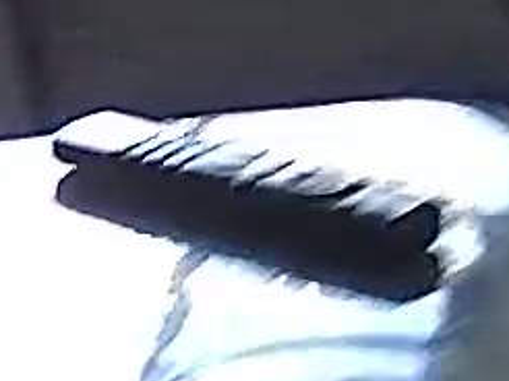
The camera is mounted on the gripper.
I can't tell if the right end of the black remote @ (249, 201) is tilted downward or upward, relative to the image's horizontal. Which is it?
down

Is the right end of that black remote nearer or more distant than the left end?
nearer

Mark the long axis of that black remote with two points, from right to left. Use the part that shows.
(442, 265) and (54, 140)

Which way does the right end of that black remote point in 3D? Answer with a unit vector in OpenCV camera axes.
[0.77, 0.23, -0.60]

